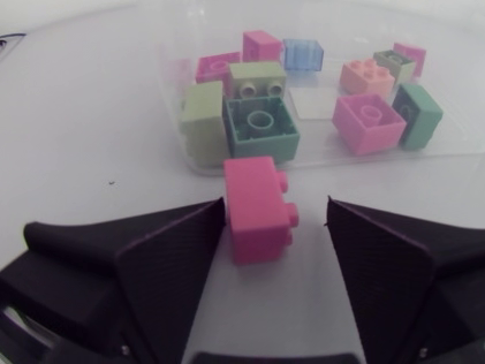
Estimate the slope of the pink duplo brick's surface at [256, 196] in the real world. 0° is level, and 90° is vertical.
5°.
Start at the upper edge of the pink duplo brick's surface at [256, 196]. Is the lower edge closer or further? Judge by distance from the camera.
Closer.
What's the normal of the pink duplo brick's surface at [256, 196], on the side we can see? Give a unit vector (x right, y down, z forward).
(0.00, -0.56, -0.83)
